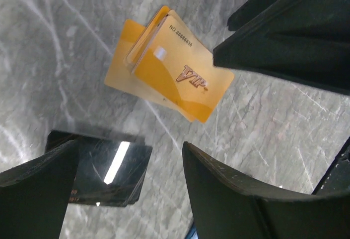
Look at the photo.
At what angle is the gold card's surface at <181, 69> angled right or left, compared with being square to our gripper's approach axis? 23 degrees right.
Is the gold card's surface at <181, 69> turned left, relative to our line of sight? No.
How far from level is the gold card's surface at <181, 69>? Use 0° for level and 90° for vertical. 1 degree.
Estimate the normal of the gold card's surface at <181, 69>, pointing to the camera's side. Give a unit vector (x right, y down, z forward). x=0.47, y=0.27, z=-0.84
